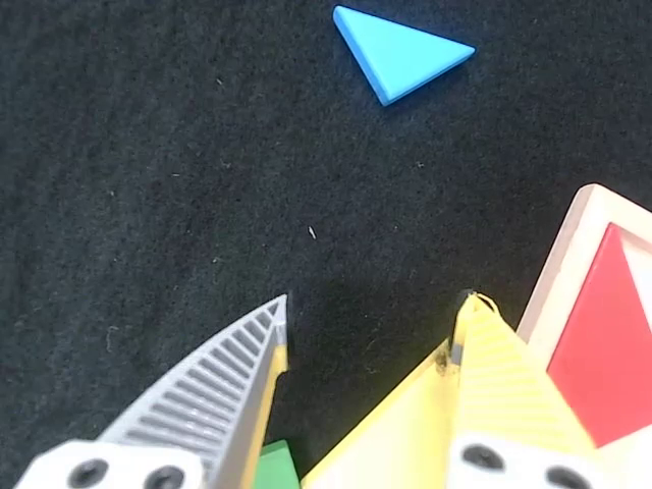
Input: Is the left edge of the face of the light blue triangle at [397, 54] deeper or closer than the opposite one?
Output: closer
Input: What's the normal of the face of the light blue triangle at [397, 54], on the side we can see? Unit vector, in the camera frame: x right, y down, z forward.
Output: (0.15, -0.03, -0.99)
